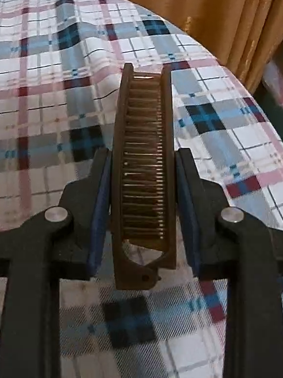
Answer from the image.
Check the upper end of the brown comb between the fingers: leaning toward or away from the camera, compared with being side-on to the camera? Away.
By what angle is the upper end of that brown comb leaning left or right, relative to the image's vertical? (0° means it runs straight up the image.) Left by 1 deg.
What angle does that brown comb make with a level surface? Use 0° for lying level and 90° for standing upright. 12 deg.
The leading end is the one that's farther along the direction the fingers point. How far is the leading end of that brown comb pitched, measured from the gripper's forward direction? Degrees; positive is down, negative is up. -41
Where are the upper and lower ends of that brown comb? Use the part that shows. (x=141, y=63) and (x=146, y=289)
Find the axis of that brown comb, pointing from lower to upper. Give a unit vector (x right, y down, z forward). x=-0.02, y=-0.97, z=0.23
